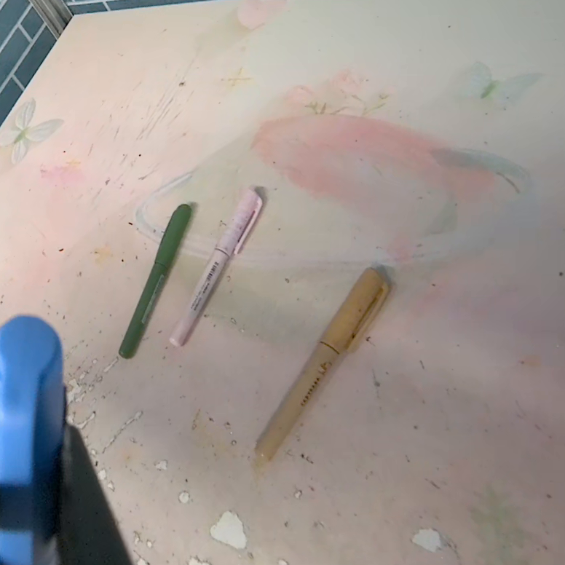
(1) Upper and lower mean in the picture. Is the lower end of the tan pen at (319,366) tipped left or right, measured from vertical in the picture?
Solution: left
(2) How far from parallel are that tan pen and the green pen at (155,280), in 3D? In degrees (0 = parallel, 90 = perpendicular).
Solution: 18 deg
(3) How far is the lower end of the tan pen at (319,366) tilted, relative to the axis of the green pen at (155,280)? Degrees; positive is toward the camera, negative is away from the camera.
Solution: -8
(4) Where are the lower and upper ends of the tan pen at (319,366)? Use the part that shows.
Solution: (254,460) and (384,270)
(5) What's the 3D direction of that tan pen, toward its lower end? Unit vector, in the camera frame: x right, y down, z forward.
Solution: x=-0.56, y=0.81, z=-0.19
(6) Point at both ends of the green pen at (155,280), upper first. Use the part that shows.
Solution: (186,203) and (124,358)
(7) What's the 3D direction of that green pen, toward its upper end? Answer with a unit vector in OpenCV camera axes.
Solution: x=0.30, y=-0.89, z=0.35
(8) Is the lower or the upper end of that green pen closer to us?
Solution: lower
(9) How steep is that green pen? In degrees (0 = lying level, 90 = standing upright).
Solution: 0 deg
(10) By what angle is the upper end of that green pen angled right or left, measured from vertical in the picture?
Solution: 22 deg right
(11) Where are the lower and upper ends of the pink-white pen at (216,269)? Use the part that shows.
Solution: (174,346) and (258,191)
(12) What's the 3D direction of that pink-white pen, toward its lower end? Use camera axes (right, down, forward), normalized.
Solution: x=-0.44, y=0.84, z=-0.30
